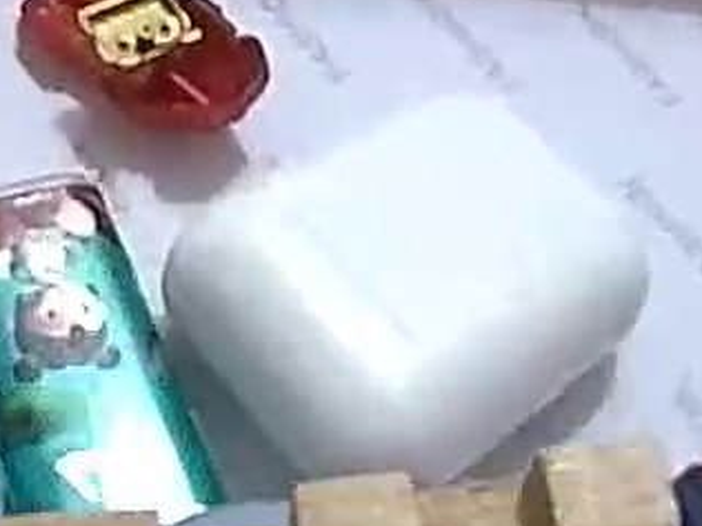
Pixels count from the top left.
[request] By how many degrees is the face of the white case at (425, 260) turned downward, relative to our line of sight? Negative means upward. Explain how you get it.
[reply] Normal (right, down, forward): x=0.22, y=-0.59, z=-0.78
Result: -38
